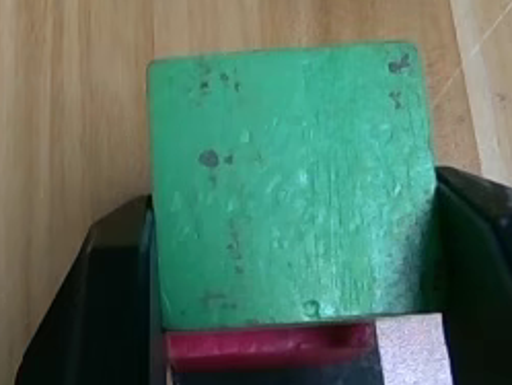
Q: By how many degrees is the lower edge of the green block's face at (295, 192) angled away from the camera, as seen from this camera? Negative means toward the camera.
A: -12
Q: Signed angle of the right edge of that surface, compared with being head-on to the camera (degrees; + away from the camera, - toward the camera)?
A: 4
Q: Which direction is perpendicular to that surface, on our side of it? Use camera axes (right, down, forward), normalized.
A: x=0.02, y=-0.21, z=-0.98
